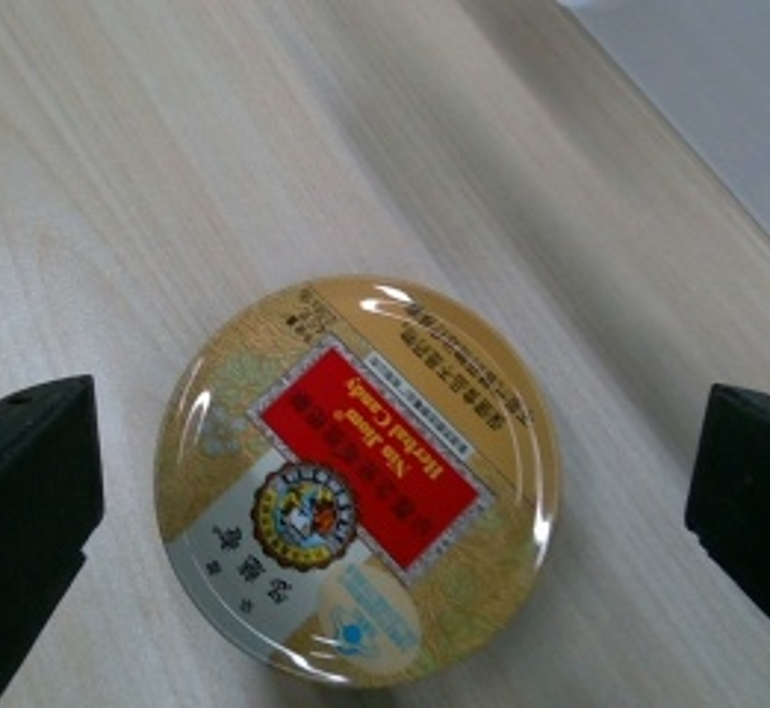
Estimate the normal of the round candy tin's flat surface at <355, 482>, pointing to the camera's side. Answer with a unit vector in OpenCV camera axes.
[0.03, -0.23, -0.97]

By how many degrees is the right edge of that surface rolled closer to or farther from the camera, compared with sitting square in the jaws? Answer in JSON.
{"direction": "closer", "degrees": 3}

